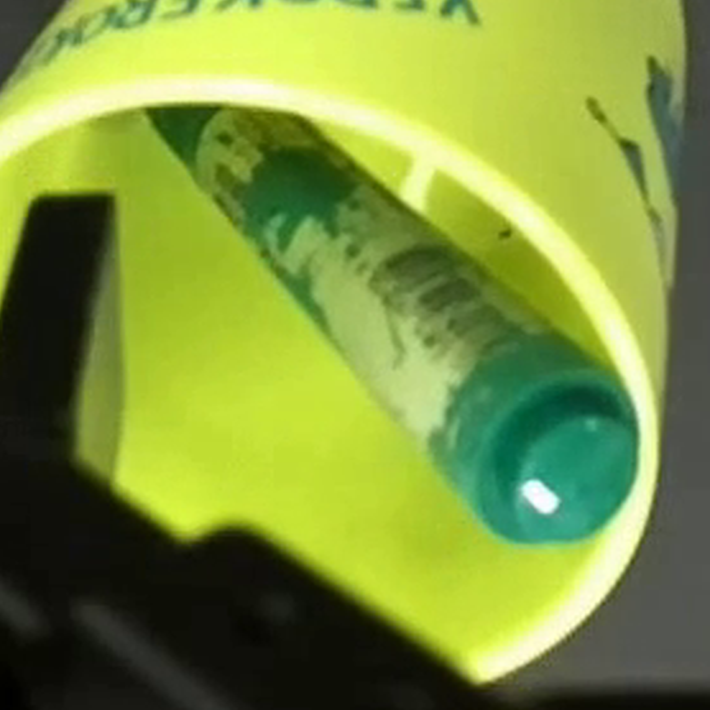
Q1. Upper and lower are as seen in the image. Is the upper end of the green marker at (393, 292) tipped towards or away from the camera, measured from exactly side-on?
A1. away from the camera

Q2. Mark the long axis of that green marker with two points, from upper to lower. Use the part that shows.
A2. (183, 80) and (613, 514)

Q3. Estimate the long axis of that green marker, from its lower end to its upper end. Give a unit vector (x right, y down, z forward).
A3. (-0.42, -0.46, 0.78)

